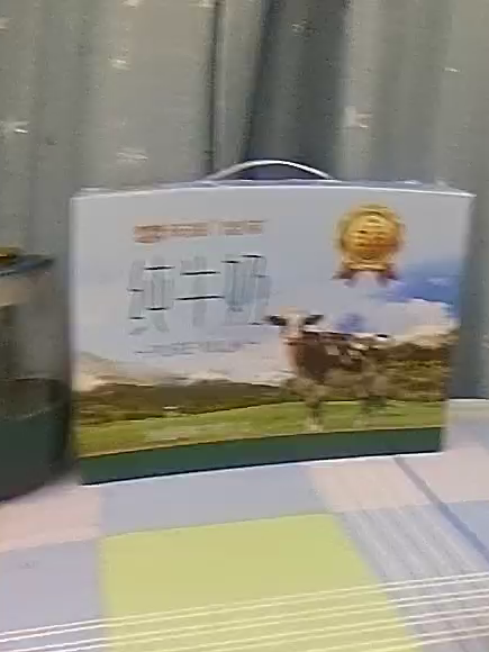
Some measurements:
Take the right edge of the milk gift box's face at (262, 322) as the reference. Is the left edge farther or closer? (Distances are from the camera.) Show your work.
Normal (right, down, forward): (0.14, 0.16, -0.98)
Result: closer
